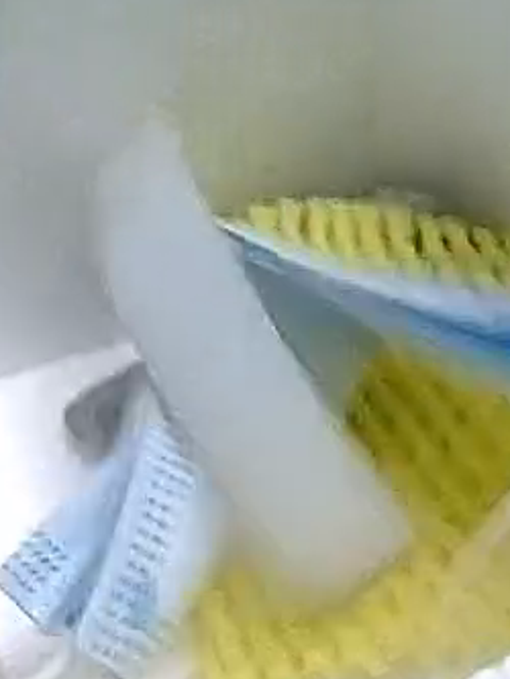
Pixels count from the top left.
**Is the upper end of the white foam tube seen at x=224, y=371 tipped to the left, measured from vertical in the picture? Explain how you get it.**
Ends: upper x=117, y=137; lower x=343, y=595
Result: Yes

